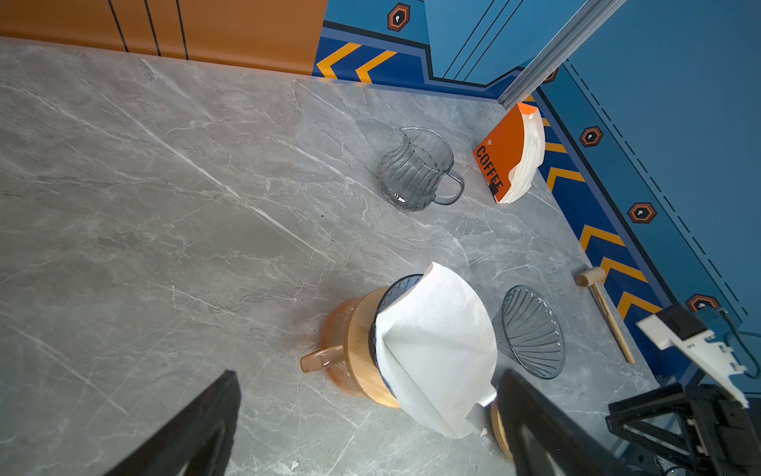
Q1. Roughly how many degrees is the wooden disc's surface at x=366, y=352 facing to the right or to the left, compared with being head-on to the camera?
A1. right by 21°

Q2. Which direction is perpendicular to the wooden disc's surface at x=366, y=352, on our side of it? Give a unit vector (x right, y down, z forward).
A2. x=0.40, y=-0.39, z=-0.83

